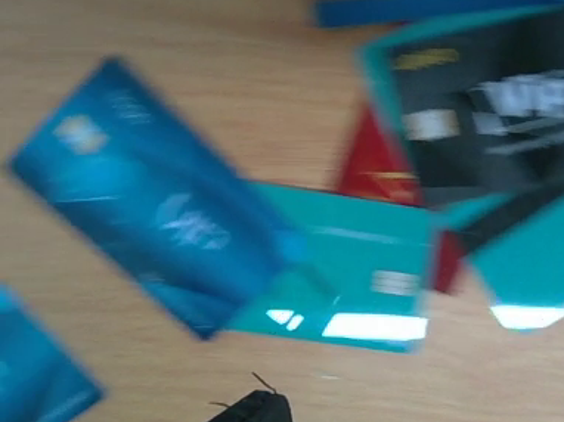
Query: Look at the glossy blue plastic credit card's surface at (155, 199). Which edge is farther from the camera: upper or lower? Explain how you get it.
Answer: Normal (right, down, forward): [-0.24, 0.23, -0.94]
Result: Lower.
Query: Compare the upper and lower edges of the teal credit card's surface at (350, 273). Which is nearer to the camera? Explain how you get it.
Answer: Normal (right, down, forward): [-0.23, 0.25, -0.94]
Result: Upper.
